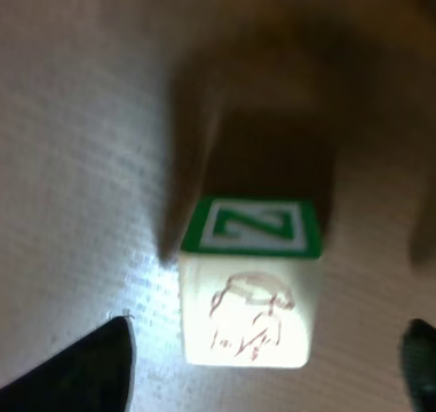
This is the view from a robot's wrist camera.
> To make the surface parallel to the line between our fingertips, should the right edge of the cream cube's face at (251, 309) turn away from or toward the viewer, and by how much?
Turn it toward the viewer by 1°
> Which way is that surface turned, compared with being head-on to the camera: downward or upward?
Down
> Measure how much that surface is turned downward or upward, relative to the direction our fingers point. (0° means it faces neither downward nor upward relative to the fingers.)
Up by 2°
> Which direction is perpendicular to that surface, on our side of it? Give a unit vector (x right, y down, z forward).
x=-0.11, y=0.41, z=-0.91
